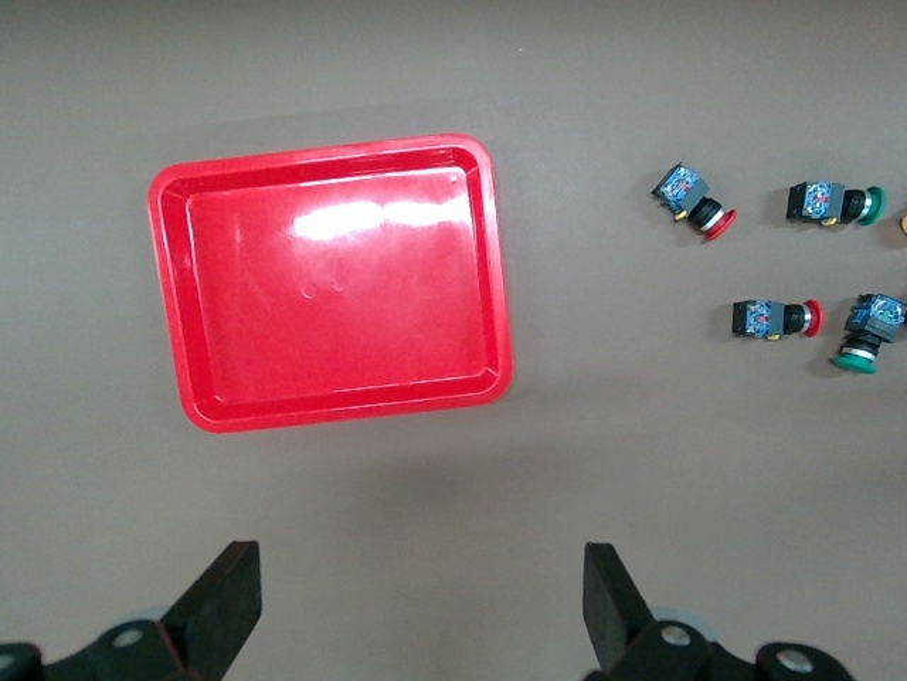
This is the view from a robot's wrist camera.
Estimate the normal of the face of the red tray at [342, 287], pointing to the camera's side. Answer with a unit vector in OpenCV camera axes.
x=0.02, y=0.10, z=-0.99
